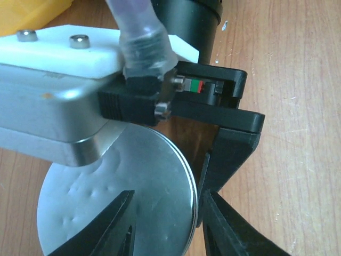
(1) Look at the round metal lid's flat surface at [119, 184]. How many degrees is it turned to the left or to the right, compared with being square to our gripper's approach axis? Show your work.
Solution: Normal (right, down, forward): [-0.15, -0.18, -0.97]
Fingers: [0.00, -0.41, 0.91]
Result: 11° left
